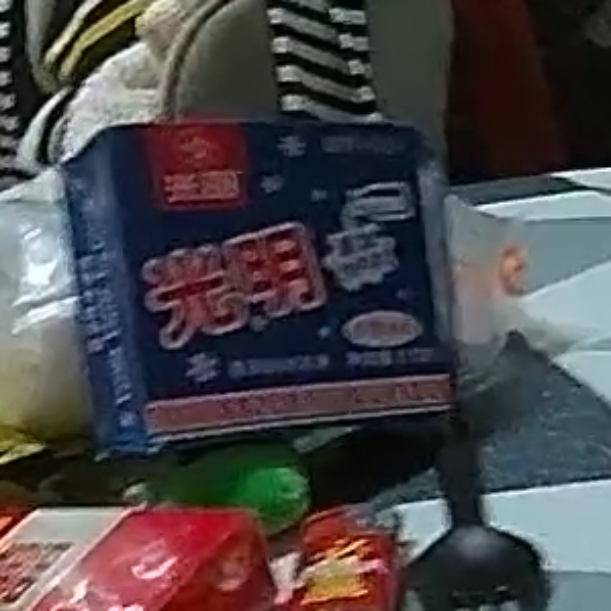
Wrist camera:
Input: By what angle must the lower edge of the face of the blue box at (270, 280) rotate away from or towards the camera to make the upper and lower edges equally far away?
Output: turn it away from the camera by 10 degrees
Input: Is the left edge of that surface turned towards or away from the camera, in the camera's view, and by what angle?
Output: towards by 26 degrees
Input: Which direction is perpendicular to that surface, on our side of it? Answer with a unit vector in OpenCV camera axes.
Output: (0.46, -0.13, -0.88)
